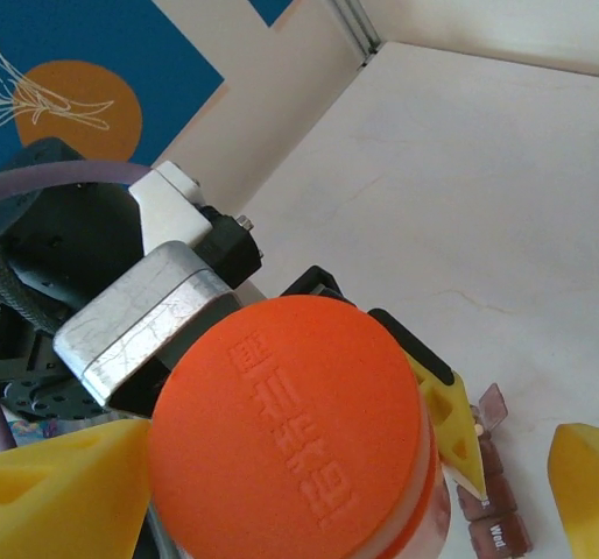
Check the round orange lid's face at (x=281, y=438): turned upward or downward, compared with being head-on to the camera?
up

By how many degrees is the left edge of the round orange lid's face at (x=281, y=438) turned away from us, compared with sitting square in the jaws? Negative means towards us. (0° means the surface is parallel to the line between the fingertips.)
6

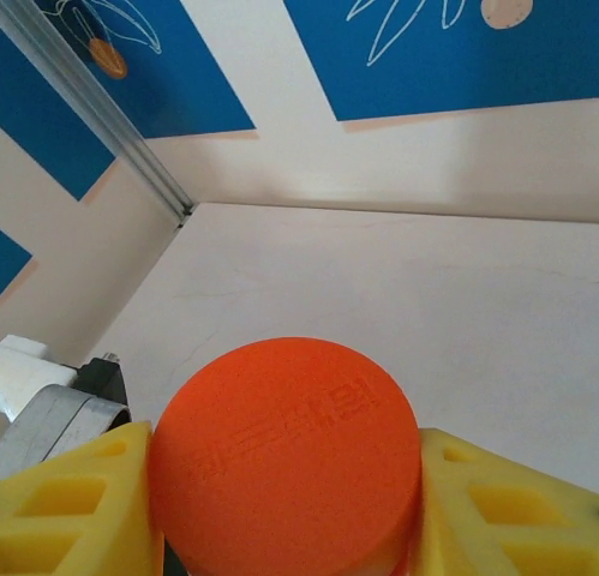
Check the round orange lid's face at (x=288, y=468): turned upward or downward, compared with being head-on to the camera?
up

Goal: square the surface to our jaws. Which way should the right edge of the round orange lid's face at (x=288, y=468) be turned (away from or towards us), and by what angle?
turn it 5 degrees away from us

